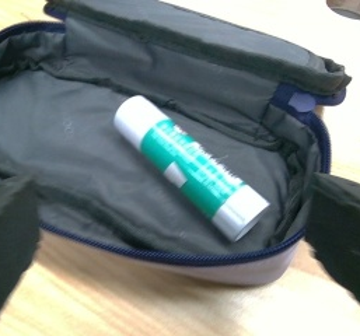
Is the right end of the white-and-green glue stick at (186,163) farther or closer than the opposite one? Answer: Closer
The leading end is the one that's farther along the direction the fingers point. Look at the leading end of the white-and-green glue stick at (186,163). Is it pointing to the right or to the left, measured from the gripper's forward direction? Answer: To the left
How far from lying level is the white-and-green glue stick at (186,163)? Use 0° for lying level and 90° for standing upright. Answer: 1°
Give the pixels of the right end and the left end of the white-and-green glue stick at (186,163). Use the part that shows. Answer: (254,224) and (121,104)
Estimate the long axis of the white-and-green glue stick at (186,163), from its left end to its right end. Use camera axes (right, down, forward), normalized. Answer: (0.68, 0.64, -0.36)
